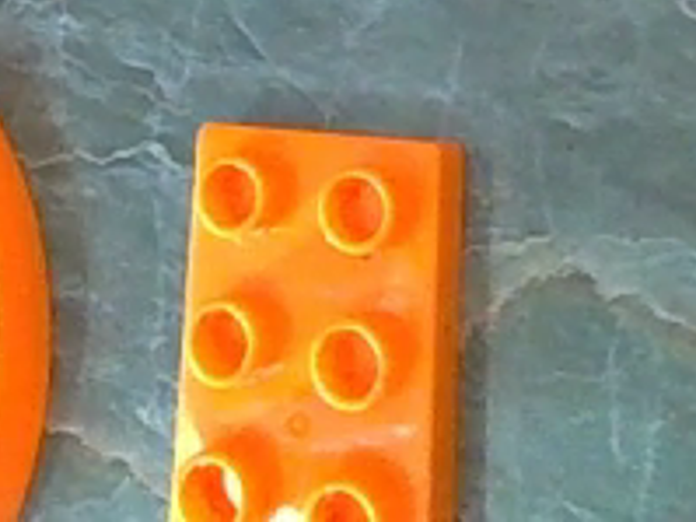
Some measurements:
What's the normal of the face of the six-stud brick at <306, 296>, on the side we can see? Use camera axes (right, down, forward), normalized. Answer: [-0.33, 0.05, -0.94]
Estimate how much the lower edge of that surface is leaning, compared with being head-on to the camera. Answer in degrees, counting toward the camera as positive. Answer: -4
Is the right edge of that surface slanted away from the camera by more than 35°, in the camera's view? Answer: no
